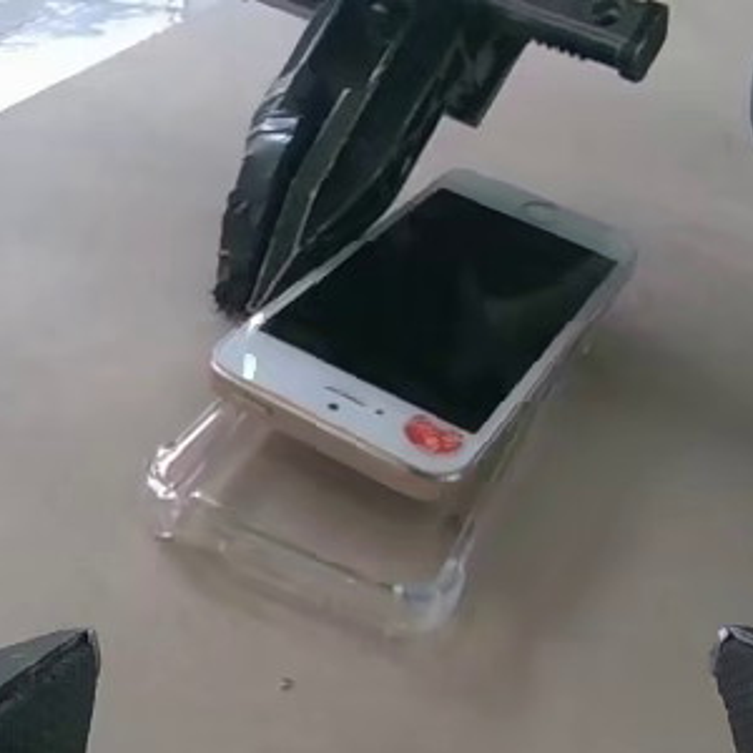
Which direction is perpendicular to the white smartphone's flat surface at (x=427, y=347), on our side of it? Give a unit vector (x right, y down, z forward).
[0.19, -0.78, -0.59]
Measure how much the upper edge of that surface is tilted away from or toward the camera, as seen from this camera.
55 degrees away
